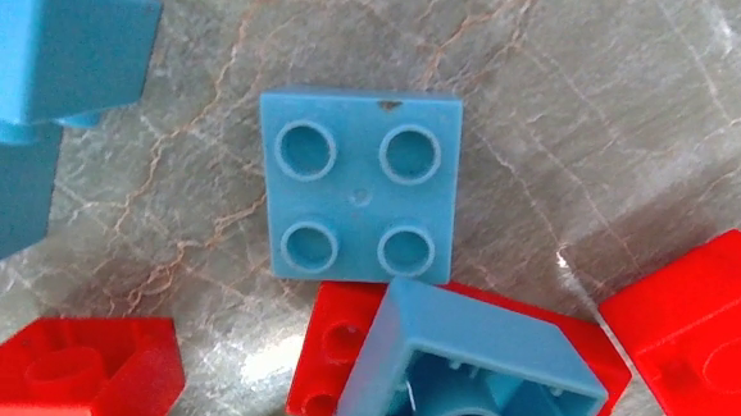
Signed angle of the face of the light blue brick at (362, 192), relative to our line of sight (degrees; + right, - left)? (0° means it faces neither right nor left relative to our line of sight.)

-8

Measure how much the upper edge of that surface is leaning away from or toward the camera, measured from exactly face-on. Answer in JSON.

{"direction": "toward", "degrees": 15}

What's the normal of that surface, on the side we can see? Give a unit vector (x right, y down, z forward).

(-0.11, 0.28, -0.95)

